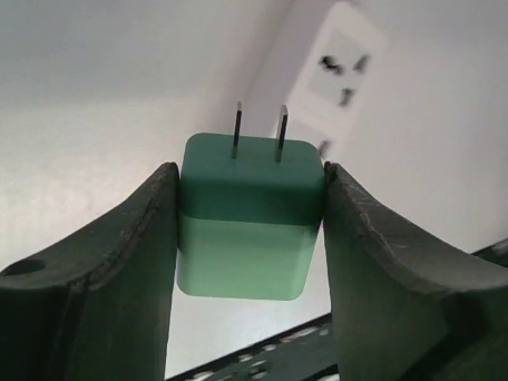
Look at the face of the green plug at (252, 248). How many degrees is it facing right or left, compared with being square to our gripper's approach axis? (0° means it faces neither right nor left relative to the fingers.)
Right by 4°
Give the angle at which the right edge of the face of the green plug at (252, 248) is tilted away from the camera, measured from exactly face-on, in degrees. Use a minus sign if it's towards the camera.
4
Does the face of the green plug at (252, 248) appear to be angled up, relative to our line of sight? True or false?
False
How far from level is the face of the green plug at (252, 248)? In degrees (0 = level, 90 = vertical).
33°
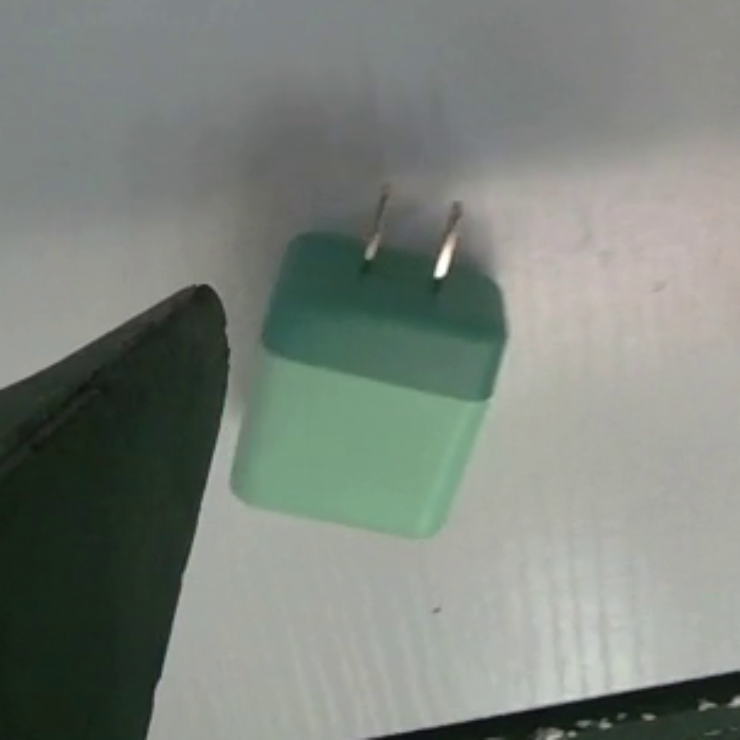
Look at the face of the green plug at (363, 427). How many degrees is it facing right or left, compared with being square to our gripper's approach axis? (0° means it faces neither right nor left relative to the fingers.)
Right by 4°
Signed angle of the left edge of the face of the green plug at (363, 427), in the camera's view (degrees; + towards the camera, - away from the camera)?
-5
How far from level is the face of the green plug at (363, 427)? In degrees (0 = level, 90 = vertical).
3°
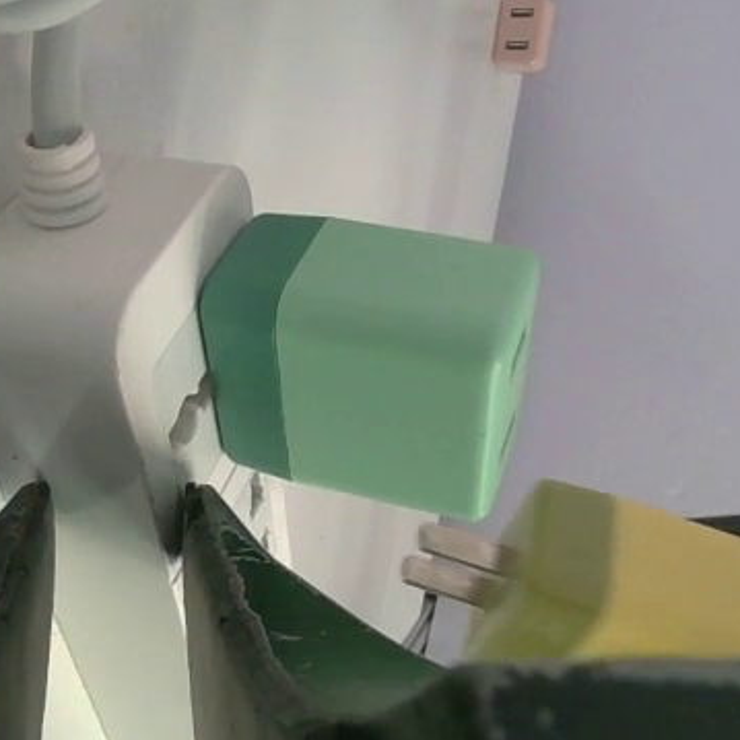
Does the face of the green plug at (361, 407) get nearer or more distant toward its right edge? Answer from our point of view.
Nearer
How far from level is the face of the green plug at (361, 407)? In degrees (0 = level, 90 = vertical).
88°
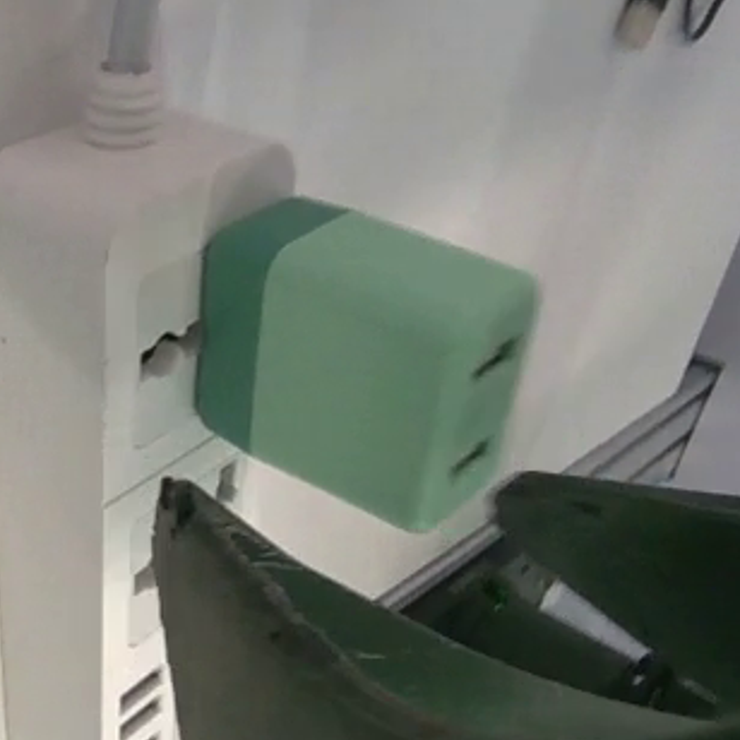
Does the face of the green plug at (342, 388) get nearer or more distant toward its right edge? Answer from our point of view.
Nearer
